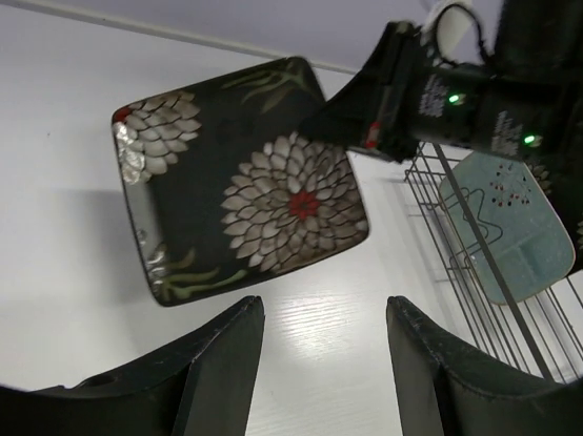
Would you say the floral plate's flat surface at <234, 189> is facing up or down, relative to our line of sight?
up

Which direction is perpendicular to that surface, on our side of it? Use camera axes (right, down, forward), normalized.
(-0.01, -0.27, -0.96)

